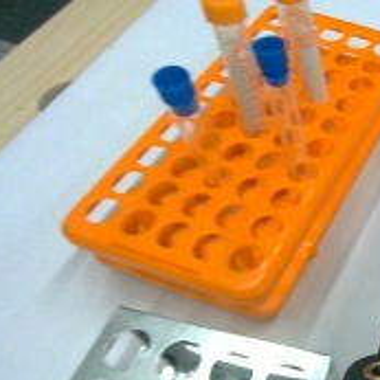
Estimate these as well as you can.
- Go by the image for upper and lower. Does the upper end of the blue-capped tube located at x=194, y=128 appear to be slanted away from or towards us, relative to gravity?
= towards
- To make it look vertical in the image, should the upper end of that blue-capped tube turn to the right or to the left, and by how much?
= turn it 26 degrees right
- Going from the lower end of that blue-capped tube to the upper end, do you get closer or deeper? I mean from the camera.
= closer
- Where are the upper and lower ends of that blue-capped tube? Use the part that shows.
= x=164, y=67 and x=222, y=184
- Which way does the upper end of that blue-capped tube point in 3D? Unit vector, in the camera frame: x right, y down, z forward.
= [-0.24, -0.42, -0.87]
